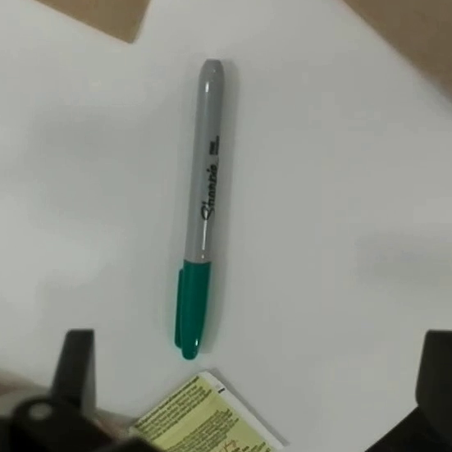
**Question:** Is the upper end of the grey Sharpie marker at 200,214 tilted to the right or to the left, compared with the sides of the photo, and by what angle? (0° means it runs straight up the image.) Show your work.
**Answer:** Ends: upper 214,60; lower 187,358
Result: 5° right

